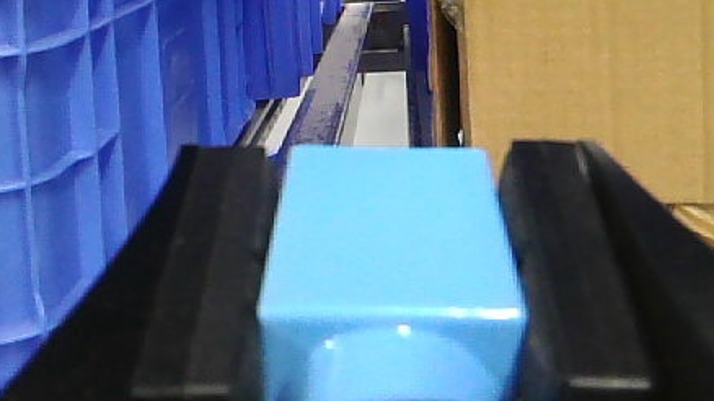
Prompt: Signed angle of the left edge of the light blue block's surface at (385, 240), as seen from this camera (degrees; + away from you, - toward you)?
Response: -5

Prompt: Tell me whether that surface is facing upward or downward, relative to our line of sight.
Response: up

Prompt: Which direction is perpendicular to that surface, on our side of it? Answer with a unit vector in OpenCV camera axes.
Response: (0.04, -0.81, -0.59)

